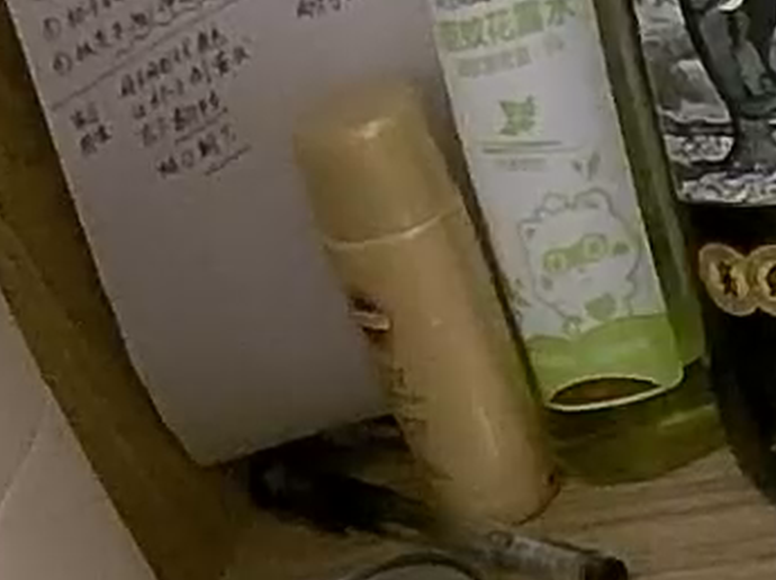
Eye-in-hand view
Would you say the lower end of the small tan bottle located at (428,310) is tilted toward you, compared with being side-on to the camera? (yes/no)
no
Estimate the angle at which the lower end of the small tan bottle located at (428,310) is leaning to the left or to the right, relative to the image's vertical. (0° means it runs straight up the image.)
20° to the right
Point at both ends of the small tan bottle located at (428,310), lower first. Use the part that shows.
(518,531) and (355,85)
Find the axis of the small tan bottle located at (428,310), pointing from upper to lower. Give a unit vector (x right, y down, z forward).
[0.39, 0.85, 0.35]
